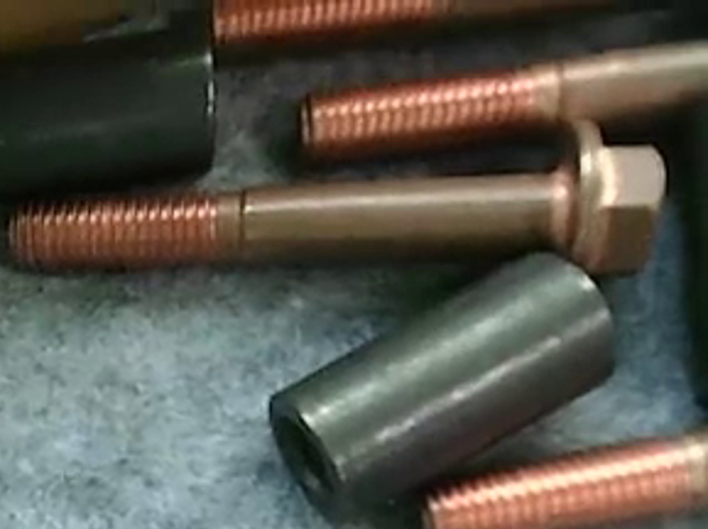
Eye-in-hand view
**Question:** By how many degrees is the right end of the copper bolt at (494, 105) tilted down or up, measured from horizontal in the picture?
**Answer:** 9 degrees up

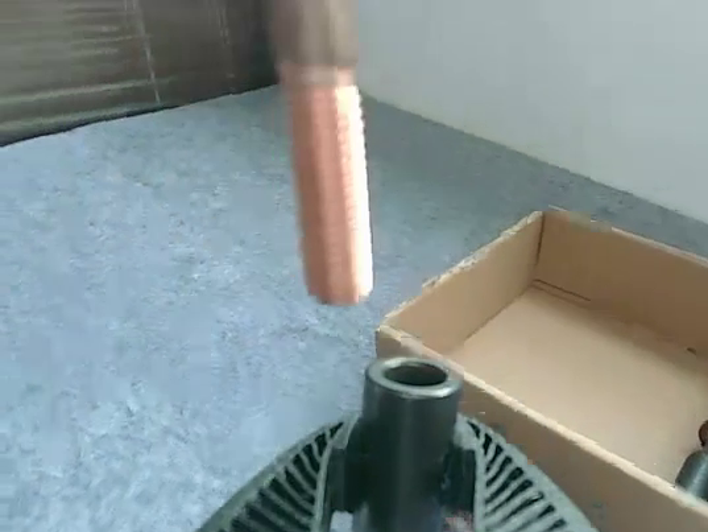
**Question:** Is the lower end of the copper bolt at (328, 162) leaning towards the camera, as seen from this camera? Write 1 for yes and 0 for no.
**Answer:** 0

